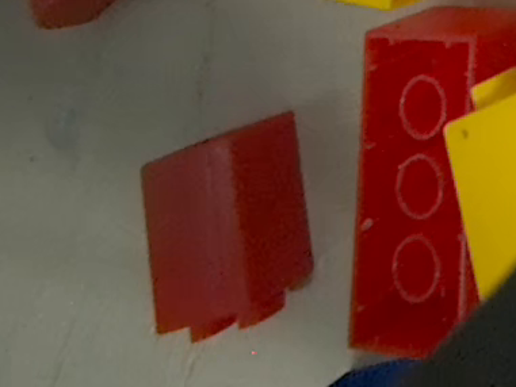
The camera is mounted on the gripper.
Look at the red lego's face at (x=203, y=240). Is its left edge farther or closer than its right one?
Farther

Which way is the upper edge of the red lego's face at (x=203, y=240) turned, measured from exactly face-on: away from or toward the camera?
Toward

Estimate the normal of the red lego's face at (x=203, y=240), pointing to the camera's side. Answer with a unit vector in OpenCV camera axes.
(-0.76, 0.26, -0.60)

